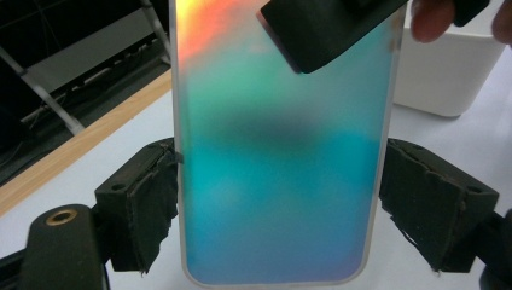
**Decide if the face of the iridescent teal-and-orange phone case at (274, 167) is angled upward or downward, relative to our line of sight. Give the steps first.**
Normal (right, down, forward): (0.04, 0.29, -0.96)
Result: Downward.

